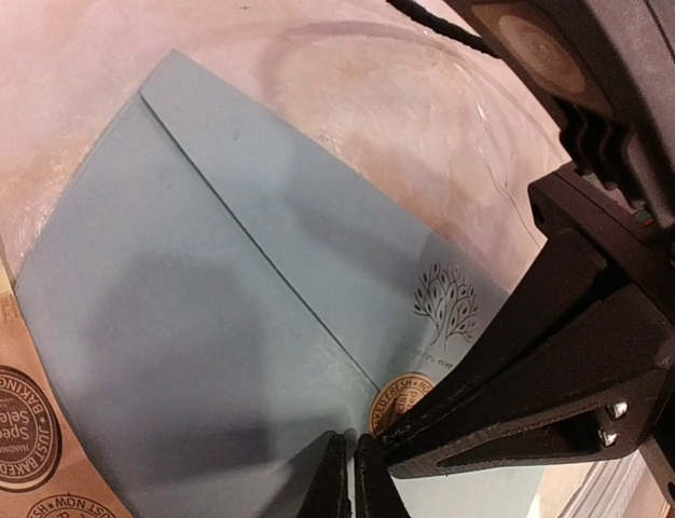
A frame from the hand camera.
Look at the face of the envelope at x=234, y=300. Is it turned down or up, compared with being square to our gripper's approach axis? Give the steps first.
Normal (right, down, forward): (0.52, -0.11, -0.85)
Fingers: (0.02, -0.44, 0.90)
Result: Up
